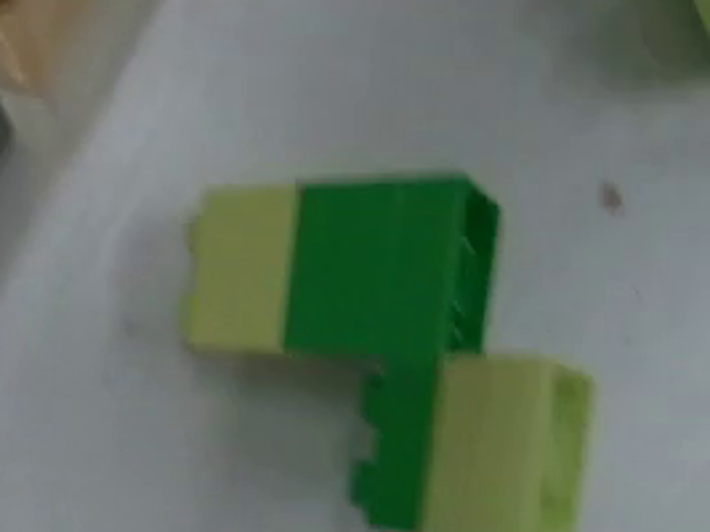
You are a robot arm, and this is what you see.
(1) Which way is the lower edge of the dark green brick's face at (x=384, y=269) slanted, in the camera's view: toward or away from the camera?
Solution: toward
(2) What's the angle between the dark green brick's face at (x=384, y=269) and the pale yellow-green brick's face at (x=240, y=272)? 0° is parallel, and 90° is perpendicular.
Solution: 1 deg
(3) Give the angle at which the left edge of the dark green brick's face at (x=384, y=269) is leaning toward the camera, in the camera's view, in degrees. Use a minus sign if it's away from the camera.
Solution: -15
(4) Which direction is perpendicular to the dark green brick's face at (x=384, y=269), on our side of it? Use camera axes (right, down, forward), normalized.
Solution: [-0.28, -0.17, -0.95]
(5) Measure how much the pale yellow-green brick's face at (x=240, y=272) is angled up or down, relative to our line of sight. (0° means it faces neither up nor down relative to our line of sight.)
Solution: up by 10 deg
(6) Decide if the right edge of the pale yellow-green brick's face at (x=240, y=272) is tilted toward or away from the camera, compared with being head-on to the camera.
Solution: toward
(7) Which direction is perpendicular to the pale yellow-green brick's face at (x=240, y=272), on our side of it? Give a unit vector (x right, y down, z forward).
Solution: [-0.29, -0.16, -0.94]
